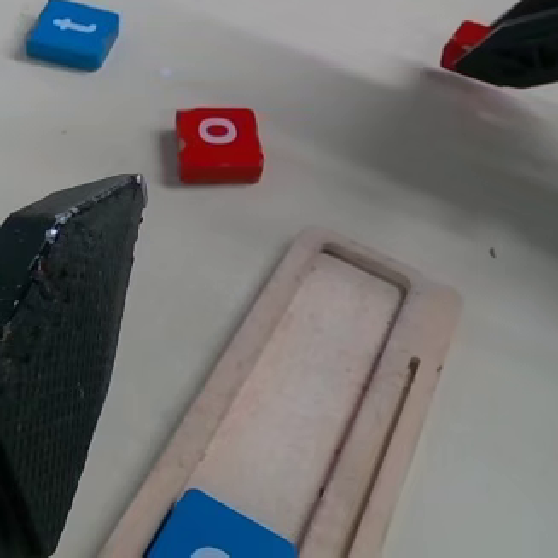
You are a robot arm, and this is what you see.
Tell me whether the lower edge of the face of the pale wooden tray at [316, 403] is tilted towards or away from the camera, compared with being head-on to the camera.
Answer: towards
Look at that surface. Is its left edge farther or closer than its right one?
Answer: closer
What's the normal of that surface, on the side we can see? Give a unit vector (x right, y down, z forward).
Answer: x=0.15, y=-0.55, z=-0.82
